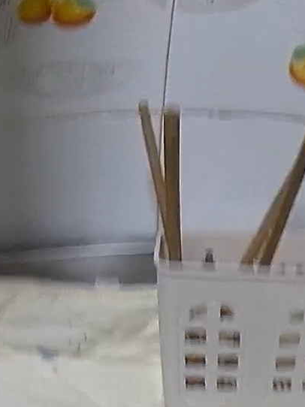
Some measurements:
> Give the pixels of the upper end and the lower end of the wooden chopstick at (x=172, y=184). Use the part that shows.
(x=172, y=107) and (x=174, y=261)
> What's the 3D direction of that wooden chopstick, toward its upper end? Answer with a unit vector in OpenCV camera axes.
[-0.07, -0.78, -0.63]
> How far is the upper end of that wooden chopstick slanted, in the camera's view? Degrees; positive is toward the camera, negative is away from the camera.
38
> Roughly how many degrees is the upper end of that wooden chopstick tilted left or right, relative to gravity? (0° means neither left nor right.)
Left by 3 degrees.
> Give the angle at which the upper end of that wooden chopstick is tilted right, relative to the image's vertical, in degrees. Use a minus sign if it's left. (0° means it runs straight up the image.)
-1
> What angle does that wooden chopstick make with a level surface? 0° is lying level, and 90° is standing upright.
67 degrees.
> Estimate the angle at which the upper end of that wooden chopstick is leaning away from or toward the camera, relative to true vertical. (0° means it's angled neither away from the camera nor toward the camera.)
Toward the camera by 23 degrees.
